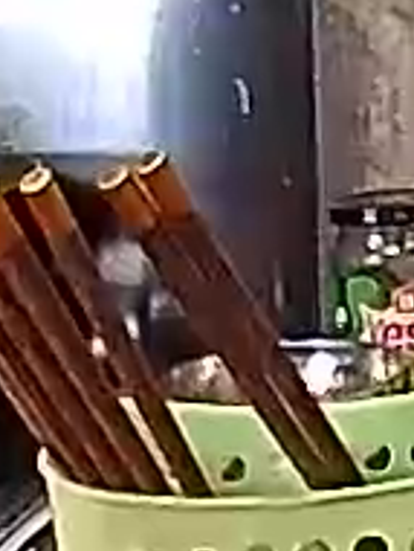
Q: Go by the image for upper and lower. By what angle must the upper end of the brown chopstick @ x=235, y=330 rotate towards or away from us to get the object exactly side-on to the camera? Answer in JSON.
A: {"turn": "away", "degrees": 36}
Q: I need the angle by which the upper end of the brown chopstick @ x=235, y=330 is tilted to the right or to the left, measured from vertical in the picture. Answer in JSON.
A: {"direction": "left", "degrees": 33}
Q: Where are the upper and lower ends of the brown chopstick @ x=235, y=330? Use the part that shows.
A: x=128, y=167 and x=343, y=494
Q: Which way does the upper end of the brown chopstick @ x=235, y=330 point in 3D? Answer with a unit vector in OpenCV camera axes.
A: [-0.45, -0.70, -0.56]
